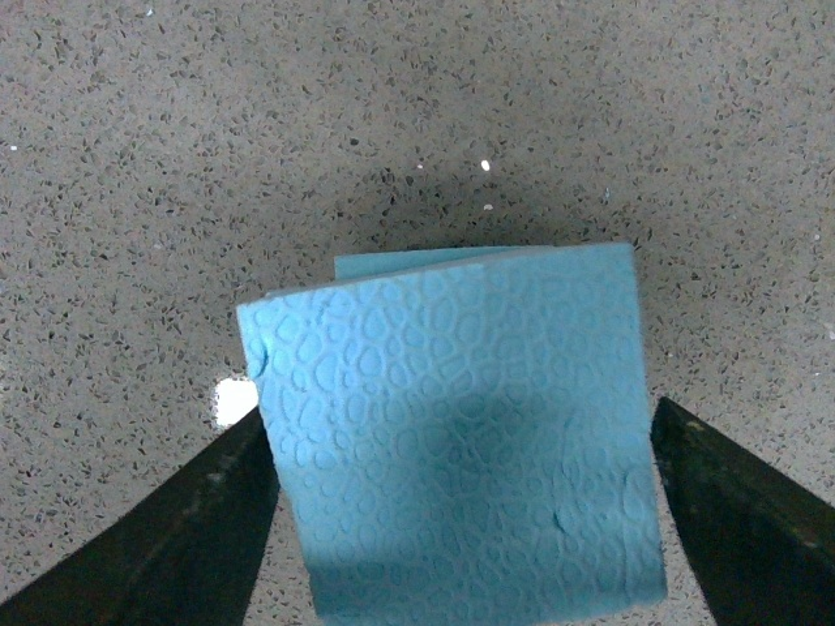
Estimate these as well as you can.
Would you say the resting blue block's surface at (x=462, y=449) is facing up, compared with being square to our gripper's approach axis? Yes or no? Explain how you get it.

Normal (right, down, forward): [0.04, 0.06, -1.00]
Fingers: [0.00, -0.49, 0.87]
Result: yes

